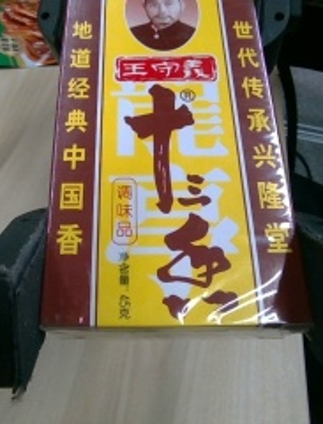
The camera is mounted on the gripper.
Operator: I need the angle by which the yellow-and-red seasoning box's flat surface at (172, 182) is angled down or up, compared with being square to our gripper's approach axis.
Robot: Up by 41°.
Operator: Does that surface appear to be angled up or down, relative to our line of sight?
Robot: Up.
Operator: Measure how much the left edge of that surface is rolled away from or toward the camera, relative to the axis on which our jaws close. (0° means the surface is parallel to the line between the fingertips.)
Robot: 0°.
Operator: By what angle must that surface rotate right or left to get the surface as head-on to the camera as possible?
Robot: Turn it left by 6°.
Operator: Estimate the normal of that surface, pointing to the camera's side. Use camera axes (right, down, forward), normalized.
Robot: x=0.07, y=-0.39, z=-0.92
